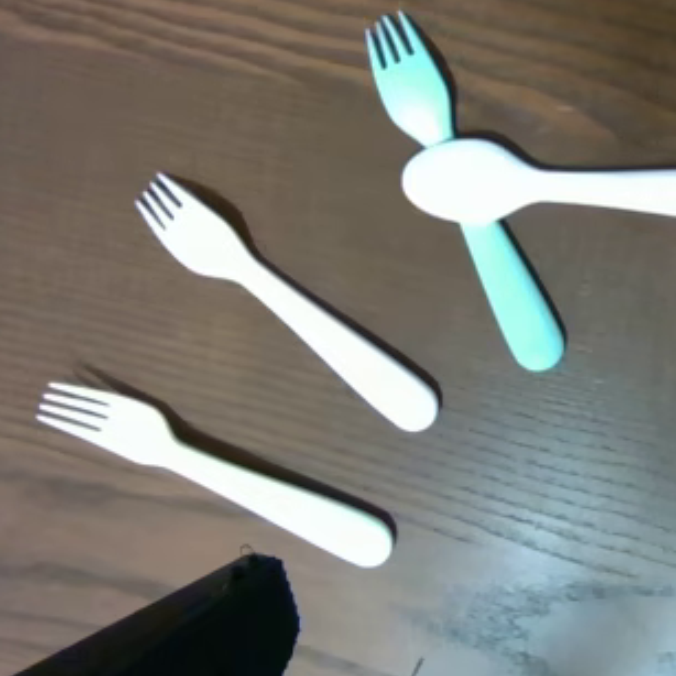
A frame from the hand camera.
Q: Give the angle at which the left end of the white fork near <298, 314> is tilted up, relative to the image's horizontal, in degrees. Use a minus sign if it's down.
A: 38
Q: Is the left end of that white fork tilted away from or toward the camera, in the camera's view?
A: Away from the camera.
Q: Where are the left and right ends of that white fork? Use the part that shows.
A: <140, 191> and <433, 420>
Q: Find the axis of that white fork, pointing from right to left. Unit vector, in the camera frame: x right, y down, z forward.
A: [-0.74, -0.61, 0.29]
